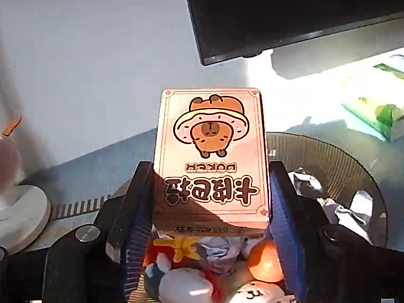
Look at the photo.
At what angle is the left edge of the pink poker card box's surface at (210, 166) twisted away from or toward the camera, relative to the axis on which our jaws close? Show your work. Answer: Normal (right, down, forward): [-0.13, -0.41, -0.90]
Line between the fingertips: [1.00, 0.00, -0.01]
Result: Away from the camera by 7°
